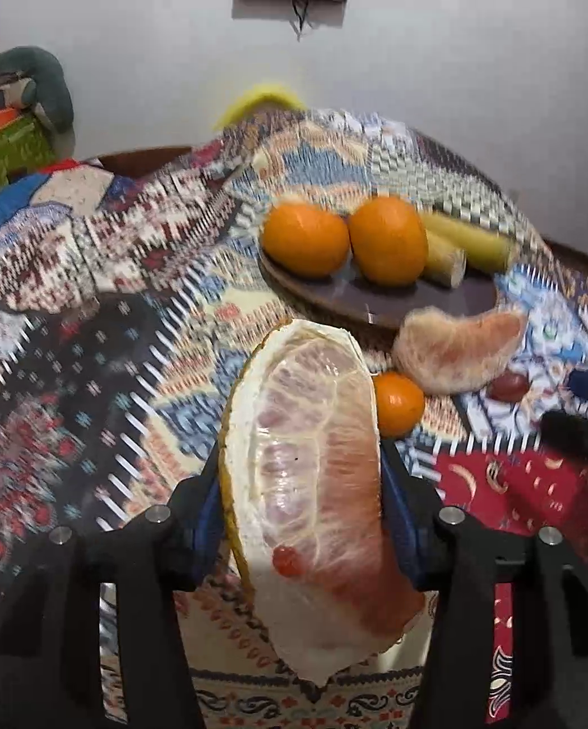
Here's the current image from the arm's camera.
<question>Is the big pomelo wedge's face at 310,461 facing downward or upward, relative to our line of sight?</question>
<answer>Upward.</answer>
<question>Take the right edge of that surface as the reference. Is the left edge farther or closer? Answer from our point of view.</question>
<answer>Closer.</answer>
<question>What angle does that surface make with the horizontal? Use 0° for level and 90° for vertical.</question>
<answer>15 deg.</answer>
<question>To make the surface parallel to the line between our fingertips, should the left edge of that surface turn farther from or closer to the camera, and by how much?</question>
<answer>Turn it farther from the camera by 19 deg.</answer>
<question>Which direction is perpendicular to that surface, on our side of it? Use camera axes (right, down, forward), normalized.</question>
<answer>(0.31, -0.47, -0.83)</answer>
